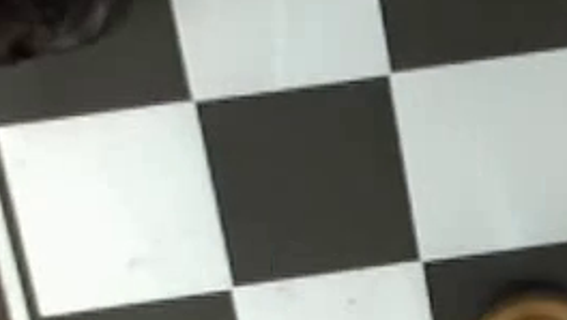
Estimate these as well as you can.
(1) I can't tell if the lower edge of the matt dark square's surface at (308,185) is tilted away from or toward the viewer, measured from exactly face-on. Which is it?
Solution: away
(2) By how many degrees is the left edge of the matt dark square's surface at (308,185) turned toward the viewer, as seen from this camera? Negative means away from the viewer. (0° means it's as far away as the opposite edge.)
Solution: -6
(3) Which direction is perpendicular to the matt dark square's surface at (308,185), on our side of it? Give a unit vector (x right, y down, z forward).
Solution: x=-0.12, y=0.22, z=-0.97
